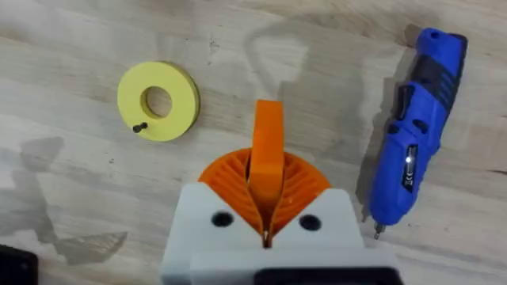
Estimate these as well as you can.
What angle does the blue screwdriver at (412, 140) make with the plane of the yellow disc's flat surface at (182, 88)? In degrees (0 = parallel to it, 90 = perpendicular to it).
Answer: 4 deg
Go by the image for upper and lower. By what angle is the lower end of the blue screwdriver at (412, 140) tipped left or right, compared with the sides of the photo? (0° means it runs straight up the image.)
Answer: 20 deg left
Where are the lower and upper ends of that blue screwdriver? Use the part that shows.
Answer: (375, 238) and (451, 30)
